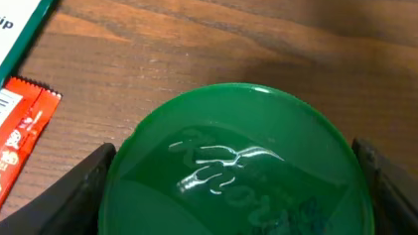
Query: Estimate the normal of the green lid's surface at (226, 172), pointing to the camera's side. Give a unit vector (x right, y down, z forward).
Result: (-0.07, -0.23, -0.97)
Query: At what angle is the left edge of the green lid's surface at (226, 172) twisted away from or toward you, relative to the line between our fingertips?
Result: Away by 1°.
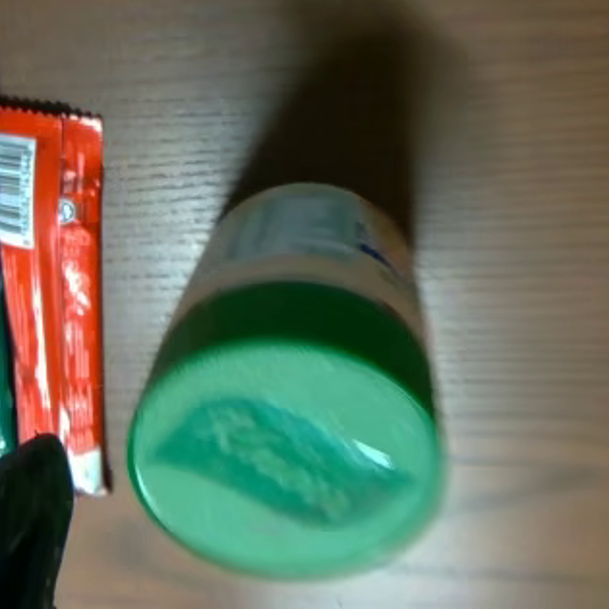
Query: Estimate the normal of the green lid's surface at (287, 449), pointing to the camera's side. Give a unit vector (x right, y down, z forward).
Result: (-0.09, 0.39, -0.92)
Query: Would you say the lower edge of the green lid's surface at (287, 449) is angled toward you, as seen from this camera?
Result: No.
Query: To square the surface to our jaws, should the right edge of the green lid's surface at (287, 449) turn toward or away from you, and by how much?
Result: Turn it away from me by 2°.
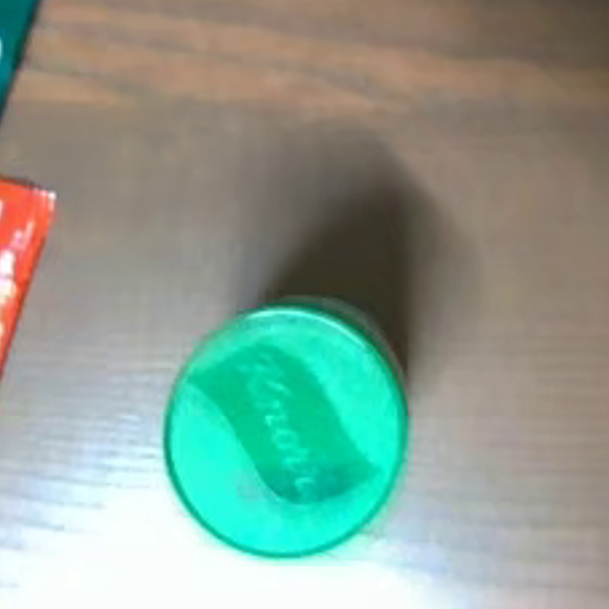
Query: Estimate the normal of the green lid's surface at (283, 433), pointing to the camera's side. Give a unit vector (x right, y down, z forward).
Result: (-0.17, 0.06, -0.98)
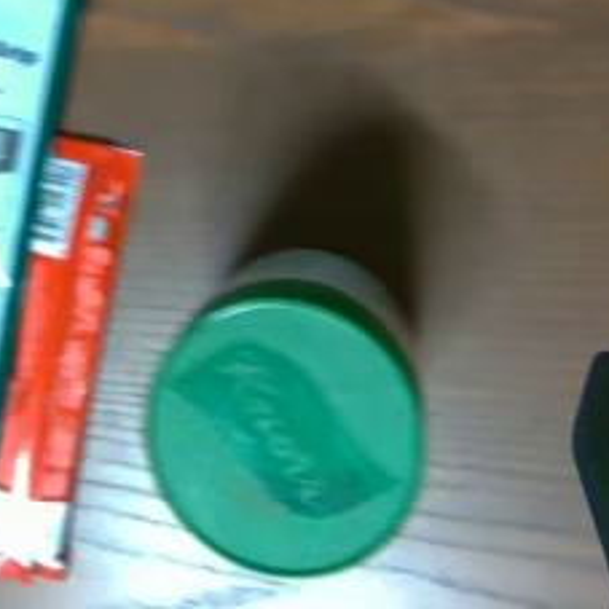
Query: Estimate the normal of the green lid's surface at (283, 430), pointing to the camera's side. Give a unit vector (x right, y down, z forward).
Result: (-0.13, 0.18, -0.97)
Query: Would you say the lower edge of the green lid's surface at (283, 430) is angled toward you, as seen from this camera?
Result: No.
